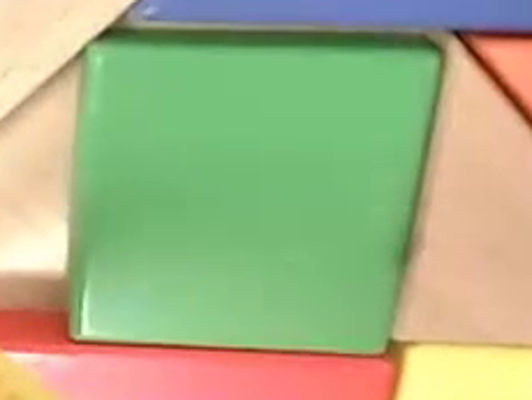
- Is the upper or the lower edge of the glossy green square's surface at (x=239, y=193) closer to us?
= Upper
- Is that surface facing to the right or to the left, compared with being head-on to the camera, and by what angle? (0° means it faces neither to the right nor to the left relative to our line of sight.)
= Right by 14 deg
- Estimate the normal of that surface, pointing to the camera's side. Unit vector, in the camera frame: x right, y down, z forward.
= x=0.25, y=0.39, z=-0.89
